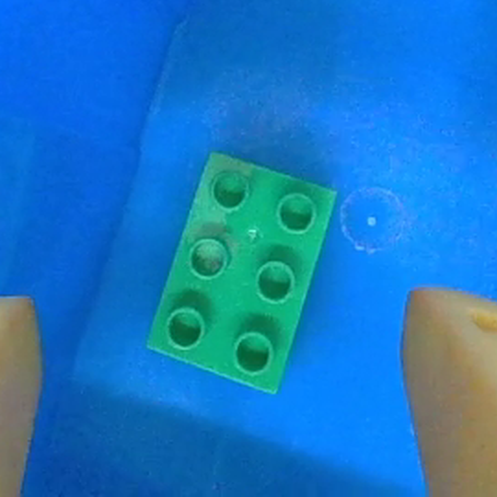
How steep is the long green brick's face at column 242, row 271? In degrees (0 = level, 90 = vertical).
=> 4 deg.
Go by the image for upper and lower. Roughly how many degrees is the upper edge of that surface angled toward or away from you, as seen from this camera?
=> Toward me by 2 deg.
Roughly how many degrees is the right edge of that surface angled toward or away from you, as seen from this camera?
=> Toward me by 5 deg.
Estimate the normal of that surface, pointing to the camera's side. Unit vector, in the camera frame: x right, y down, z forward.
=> (-0.07, 0.01, -1.00)
